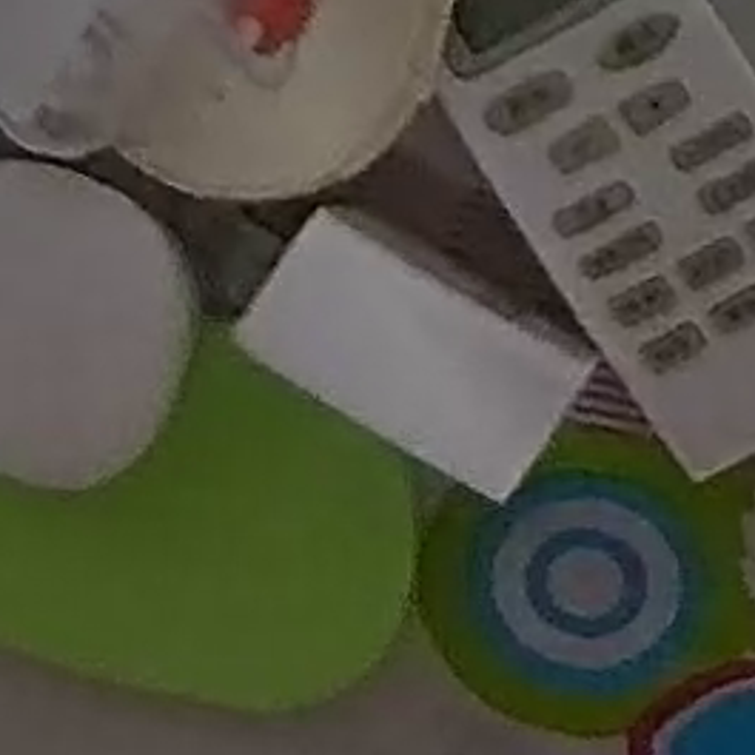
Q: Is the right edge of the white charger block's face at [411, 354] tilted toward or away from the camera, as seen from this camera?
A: toward
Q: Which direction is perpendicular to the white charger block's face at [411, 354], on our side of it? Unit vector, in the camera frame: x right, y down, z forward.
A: [-0.21, 0.11, -0.97]
